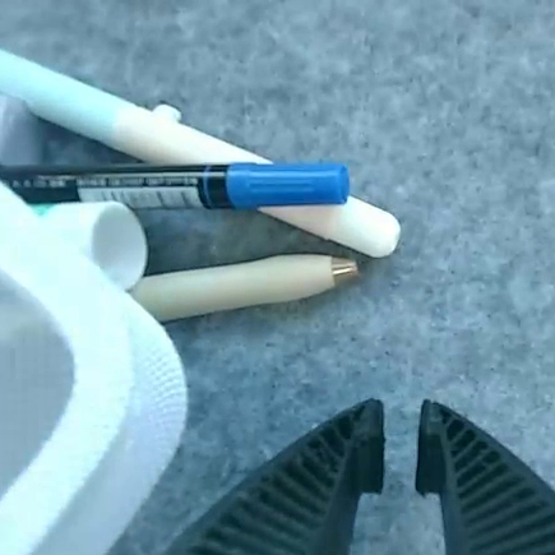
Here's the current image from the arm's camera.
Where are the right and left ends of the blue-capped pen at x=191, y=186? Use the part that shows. x=348, y=187 and x=1, y=185
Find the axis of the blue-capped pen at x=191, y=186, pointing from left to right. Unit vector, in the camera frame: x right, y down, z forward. x=0.95, y=0.01, z=-0.33
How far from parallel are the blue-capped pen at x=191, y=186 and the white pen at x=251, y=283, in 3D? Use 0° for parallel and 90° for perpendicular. 12 deg
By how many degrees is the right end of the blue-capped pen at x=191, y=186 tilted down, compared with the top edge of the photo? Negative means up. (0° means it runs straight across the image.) 0
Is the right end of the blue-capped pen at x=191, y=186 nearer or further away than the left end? Nearer
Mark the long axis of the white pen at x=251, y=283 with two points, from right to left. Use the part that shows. x=357, y=266 and x=133, y=303
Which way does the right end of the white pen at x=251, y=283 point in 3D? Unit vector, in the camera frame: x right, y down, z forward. x=0.96, y=-0.17, z=-0.23
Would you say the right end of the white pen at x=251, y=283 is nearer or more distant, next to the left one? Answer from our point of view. Nearer
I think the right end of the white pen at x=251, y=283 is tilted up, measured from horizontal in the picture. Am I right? Yes
